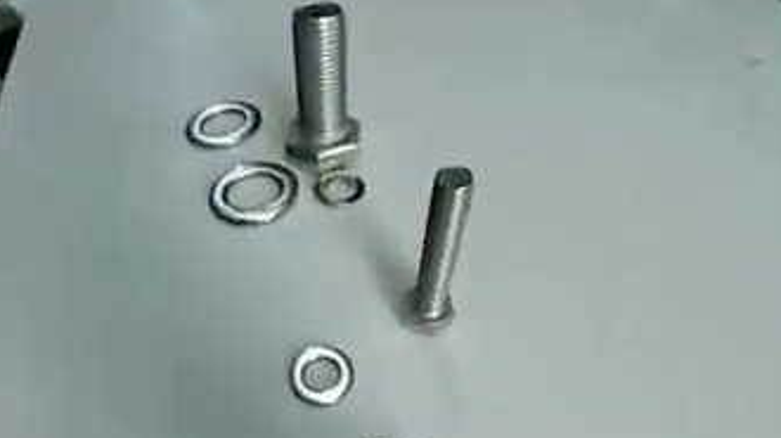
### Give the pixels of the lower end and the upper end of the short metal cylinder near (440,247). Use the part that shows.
(425,329) and (455,166)

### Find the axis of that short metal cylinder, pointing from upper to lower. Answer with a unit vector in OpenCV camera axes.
(-0.04, 0.68, 0.73)

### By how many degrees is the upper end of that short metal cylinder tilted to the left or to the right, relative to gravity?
0 degrees

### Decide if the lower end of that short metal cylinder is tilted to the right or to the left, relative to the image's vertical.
left

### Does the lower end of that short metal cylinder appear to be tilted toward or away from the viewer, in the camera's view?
away

